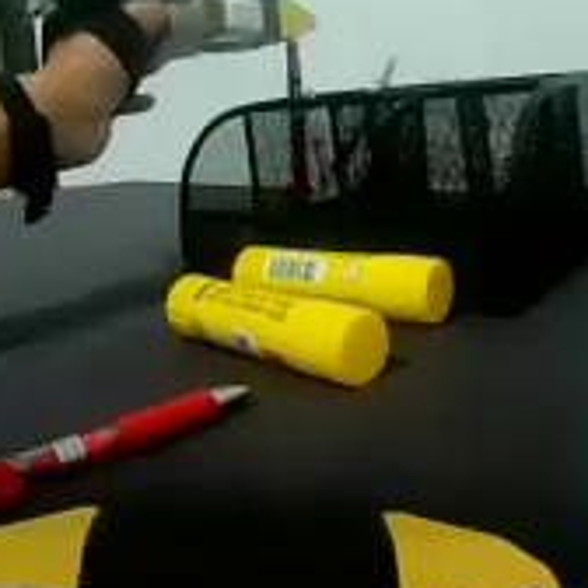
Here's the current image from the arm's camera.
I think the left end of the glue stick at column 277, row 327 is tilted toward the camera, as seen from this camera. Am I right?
no
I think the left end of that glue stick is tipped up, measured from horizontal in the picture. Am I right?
yes
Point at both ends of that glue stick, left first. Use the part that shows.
column 168, row 298 and column 386, row 354
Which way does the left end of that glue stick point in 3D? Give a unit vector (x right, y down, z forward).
x=-0.70, y=-0.14, z=0.70
